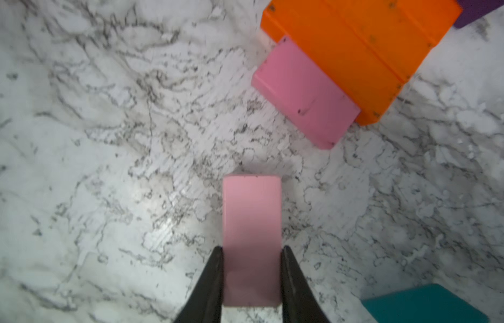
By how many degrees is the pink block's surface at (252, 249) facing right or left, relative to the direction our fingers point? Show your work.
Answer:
Normal (right, down, forward): (0.02, -0.05, -1.00)
Fingers: (0.01, -0.46, 0.89)
Result: 2° right
